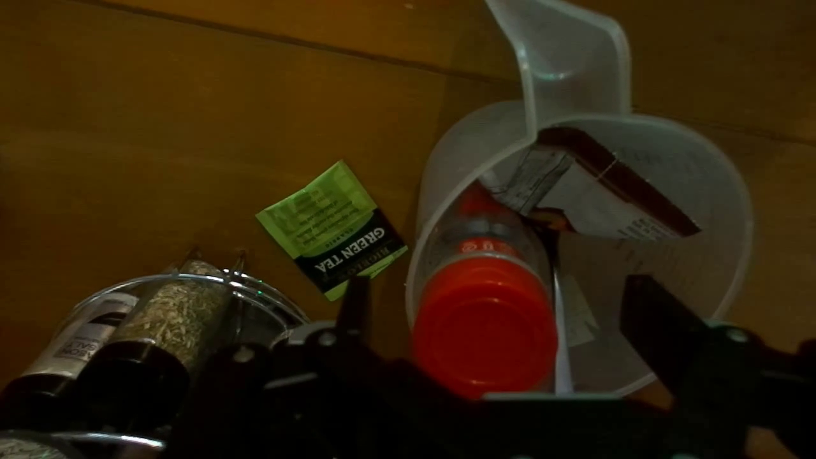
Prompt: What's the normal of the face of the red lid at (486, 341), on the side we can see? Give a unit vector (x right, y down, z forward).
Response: x=-0.05, y=0.36, z=-0.93

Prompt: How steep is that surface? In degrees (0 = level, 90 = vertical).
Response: 6 deg.

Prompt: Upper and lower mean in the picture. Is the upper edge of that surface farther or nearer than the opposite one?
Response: Nearer.

